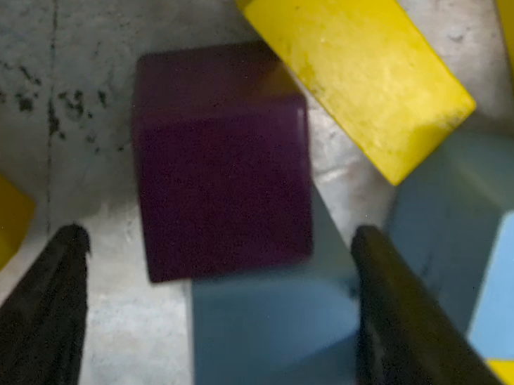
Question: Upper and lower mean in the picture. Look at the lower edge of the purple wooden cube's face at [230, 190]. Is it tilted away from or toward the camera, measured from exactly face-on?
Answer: Away from the camera

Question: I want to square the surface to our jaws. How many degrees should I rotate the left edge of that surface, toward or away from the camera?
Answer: Turn it away from the camera by 6°

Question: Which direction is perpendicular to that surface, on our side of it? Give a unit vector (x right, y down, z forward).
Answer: (0.17, 0.55, -0.82)

